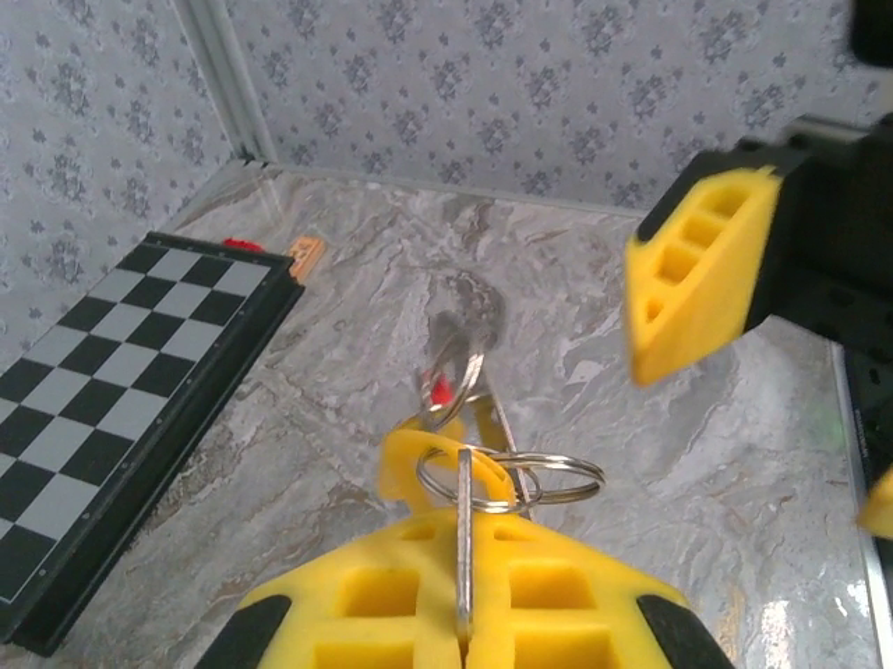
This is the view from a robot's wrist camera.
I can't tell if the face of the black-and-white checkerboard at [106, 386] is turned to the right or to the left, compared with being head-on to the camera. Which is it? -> Left.
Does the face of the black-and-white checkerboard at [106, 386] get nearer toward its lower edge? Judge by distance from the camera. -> Yes.
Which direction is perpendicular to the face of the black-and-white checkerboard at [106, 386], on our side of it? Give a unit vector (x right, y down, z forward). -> x=-0.07, y=-0.65, z=-0.75
